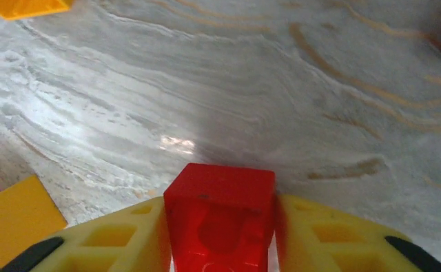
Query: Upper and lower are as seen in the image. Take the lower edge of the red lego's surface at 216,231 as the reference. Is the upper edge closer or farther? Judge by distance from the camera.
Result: Closer.
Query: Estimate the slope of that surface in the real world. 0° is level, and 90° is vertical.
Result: 5 degrees.
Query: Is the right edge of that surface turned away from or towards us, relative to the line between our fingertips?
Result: Towards us.
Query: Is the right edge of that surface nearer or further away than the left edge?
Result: Nearer.
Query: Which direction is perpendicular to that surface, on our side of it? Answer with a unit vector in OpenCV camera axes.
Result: (-0.24, 0.33, -0.91)
